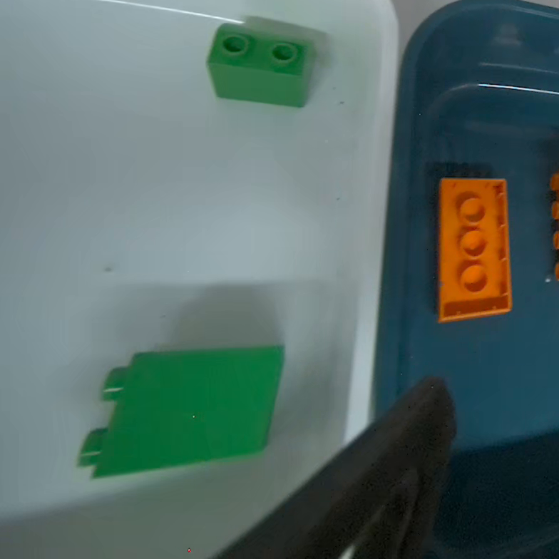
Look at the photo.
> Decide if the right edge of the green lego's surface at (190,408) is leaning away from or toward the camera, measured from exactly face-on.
Toward.
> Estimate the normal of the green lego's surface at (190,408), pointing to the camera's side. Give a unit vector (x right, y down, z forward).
[-0.10, -0.18, -0.98]
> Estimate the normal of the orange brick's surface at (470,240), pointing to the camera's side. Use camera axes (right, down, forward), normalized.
[-0.03, -0.17, -0.98]
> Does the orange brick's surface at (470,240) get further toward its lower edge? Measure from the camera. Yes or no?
No.
